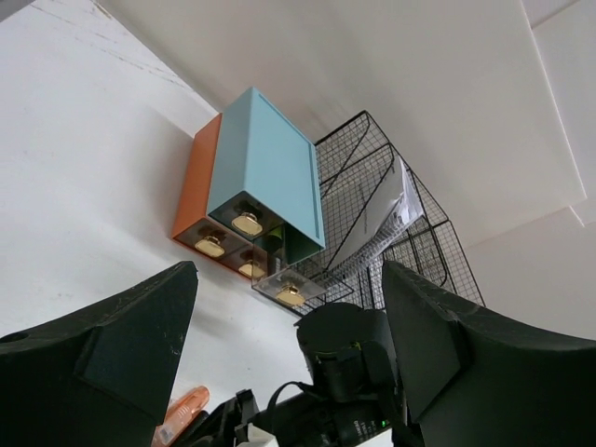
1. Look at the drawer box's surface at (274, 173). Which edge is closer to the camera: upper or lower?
The lower edge.
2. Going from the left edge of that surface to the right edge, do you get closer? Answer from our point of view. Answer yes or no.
No.
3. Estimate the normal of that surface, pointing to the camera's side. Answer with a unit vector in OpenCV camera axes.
[0.77, -0.43, -0.47]
